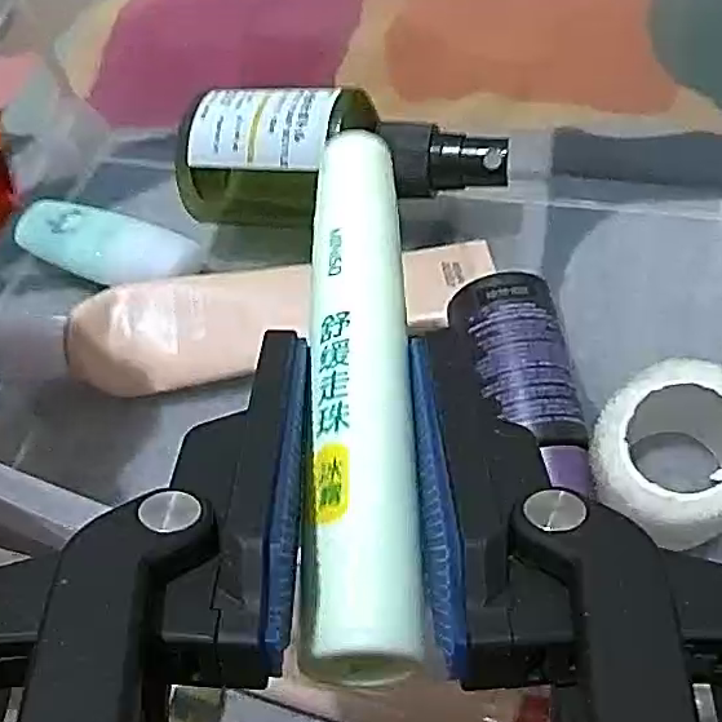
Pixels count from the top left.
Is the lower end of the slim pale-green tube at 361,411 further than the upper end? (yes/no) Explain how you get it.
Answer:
Ends: lower 361,686; upper 358,132
Axis, upper to lower (right, down, forward): (0.01, 0.81, -0.58)
Result: No
